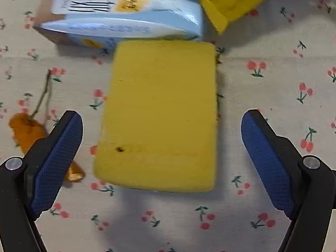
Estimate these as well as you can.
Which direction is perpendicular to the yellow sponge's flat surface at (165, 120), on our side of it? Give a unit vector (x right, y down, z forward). x=-0.11, y=-0.15, z=-0.98
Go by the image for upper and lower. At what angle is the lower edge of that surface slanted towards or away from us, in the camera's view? towards by 10°
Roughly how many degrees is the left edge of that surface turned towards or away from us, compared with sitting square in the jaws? away by 8°
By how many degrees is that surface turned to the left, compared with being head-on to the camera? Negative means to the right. 7
